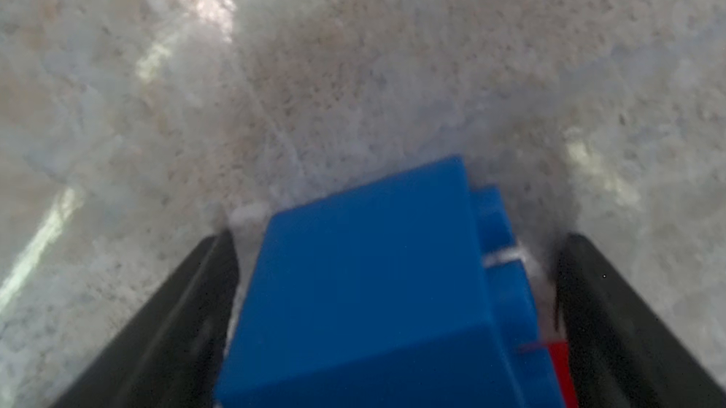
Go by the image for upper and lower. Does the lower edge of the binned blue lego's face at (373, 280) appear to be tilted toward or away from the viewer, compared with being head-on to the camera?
Toward.
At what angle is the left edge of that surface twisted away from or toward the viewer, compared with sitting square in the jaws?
19 degrees away.
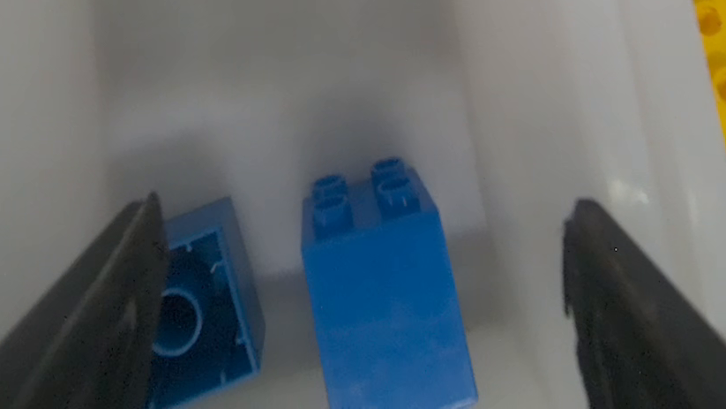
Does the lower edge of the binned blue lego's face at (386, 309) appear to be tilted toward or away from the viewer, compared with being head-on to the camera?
Away.
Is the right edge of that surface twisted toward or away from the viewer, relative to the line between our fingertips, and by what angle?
2 degrees away.
